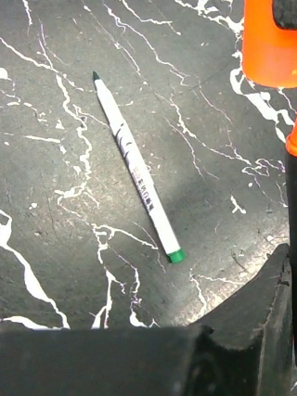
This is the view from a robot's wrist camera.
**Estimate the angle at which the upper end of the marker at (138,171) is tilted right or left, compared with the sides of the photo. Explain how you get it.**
Ends: upper (94,71); lower (179,262)
Result: 24° left.

